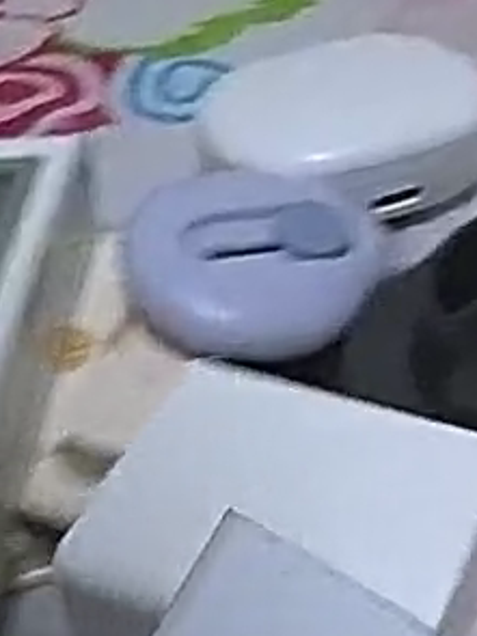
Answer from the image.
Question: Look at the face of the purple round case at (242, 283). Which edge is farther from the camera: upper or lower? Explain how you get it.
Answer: Normal (right, down, forward): [-0.05, -0.69, -0.72]
Result: The upper edge

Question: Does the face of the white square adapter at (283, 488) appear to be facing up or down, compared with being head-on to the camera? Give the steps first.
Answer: Normal (right, down, forward): [-0.08, -0.75, -0.66]
Result: Up

